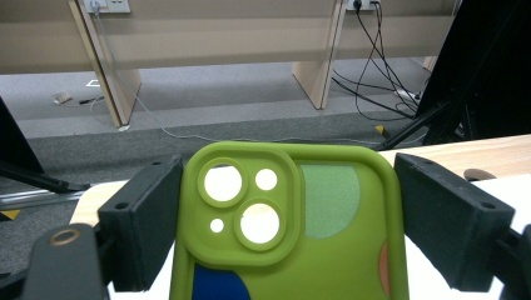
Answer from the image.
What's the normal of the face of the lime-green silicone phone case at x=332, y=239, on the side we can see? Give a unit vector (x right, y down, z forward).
(0.02, -0.17, -0.98)
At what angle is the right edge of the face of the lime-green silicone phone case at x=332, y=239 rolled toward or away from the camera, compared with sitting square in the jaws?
1° away from the camera
